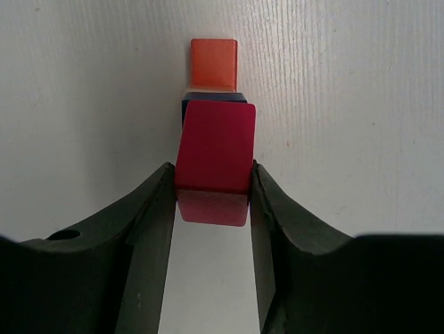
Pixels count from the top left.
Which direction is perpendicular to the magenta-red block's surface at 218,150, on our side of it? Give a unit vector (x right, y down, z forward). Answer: (0.01, -0.38, -0.93)
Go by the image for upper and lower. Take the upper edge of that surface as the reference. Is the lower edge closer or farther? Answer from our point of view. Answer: Closer
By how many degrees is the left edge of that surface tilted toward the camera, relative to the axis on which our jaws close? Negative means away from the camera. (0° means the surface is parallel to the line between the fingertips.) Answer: 2
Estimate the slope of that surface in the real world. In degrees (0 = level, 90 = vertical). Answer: 43°
